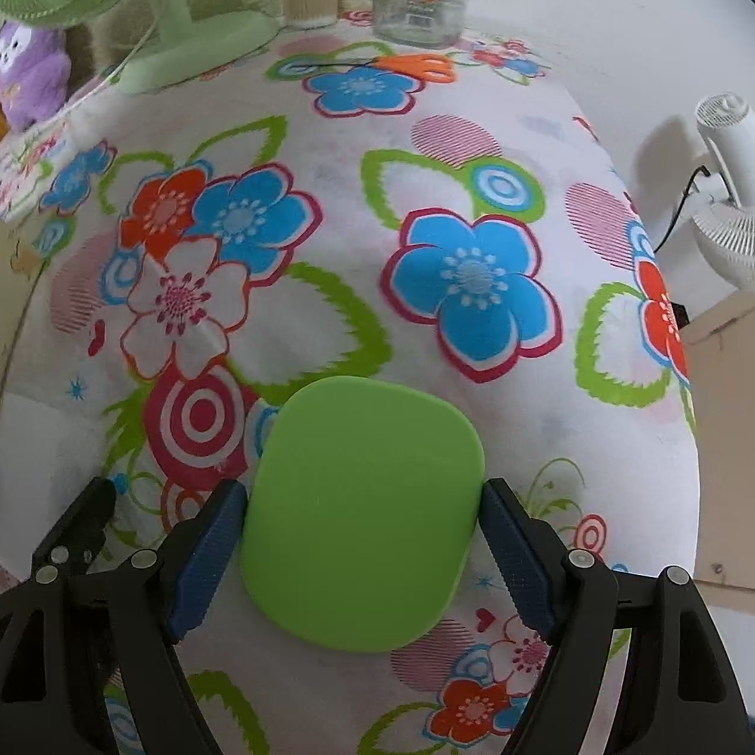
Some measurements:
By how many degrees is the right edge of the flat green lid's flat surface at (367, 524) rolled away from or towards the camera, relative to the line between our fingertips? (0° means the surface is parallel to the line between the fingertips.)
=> 2 deg towards
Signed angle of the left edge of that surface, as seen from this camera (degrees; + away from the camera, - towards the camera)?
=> 1
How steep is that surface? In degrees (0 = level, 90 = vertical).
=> 2 deg
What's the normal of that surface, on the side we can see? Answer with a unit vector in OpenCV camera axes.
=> (0.01, -0.30, -0.95)
